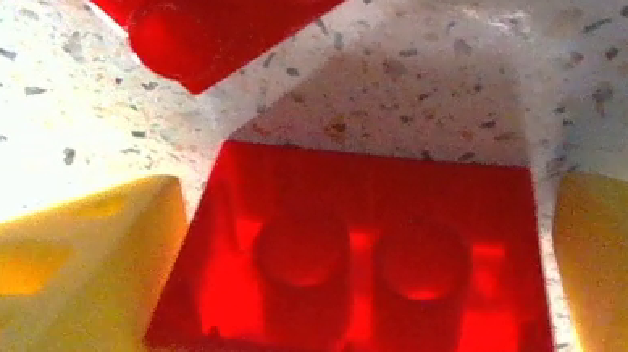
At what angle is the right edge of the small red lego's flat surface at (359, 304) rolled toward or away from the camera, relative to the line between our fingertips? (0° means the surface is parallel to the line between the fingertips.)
away from the camera by 1 degree
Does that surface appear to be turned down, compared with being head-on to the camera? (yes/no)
no
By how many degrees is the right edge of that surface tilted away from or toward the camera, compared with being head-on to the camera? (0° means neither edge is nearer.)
0 degrees
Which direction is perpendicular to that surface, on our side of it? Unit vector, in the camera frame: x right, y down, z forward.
(-0.05, -0.65, -0.76)
